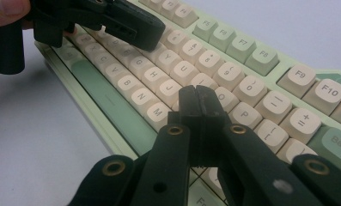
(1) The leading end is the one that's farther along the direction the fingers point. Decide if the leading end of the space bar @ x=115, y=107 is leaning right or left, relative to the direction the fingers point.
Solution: left
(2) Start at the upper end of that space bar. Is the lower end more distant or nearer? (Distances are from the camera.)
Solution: nearer
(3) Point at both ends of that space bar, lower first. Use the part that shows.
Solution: x=151, y=148 and x=76, y=62
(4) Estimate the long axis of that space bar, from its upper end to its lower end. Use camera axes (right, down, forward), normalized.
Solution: x=0.65, y=0.60, z=-0.47
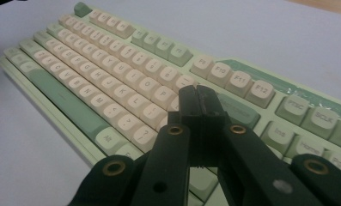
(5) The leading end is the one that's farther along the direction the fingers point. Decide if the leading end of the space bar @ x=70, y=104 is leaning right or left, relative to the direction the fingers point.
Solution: left
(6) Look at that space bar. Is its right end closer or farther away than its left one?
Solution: closer
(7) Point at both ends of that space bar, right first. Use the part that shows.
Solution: x=102, y=133 and x=32, y=70
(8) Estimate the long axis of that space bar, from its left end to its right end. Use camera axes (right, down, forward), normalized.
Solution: x=0.75, y=0.48, z=-0.45
